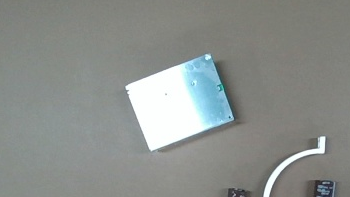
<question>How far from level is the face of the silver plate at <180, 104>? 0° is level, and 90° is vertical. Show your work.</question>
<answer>Normal (right, down, forward): x=-0.17, y=-0.12, z=-0.98
Up: x=-0.18, y=-0.13, z=-0.98
Result: 1 deg</answer>
